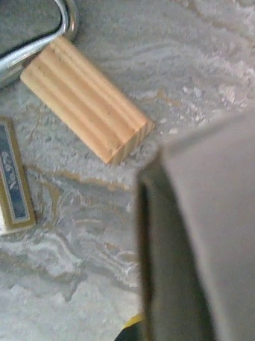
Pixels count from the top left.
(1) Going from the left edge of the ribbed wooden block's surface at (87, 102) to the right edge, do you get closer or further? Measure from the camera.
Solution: Closer
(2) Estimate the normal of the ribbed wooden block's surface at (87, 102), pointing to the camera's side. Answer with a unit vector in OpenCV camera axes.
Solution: [-0.37, -0.02, -0.93]
